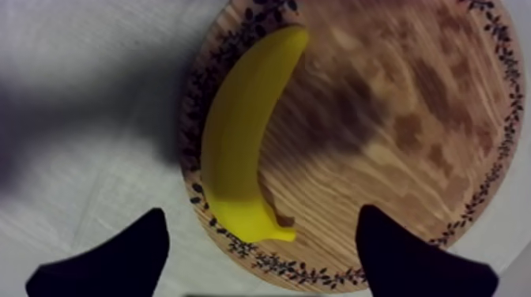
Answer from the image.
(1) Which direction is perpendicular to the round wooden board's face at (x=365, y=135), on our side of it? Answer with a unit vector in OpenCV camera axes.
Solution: [0.12, 0.38, -0.92]
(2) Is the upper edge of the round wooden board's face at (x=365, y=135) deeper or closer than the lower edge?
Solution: Closer.
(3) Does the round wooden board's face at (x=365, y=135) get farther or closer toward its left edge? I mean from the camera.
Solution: Closer.
